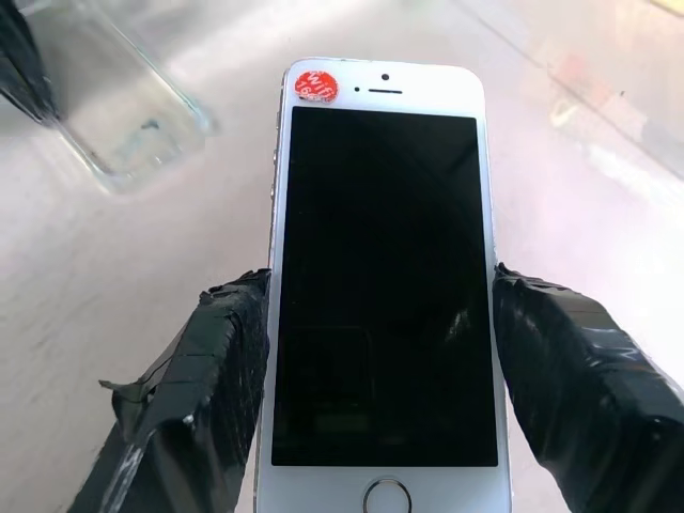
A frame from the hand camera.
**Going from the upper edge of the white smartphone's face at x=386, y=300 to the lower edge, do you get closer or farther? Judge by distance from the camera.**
closer

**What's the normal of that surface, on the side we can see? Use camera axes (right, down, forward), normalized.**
(0.04, -0.32, -0.95)

